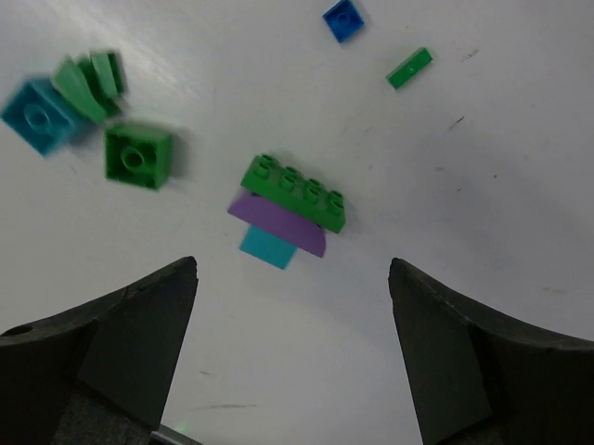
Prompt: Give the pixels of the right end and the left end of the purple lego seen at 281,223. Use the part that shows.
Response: 327,246 and 233,199

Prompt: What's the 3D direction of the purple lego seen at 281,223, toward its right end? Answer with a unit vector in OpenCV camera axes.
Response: x=0.88, y=0.45, z=0.17

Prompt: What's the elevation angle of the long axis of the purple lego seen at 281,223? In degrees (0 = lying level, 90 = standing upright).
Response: 0 degrees.

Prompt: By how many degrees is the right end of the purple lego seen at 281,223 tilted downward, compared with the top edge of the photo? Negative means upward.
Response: 27

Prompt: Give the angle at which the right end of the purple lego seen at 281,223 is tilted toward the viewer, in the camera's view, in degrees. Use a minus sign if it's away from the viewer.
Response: -8

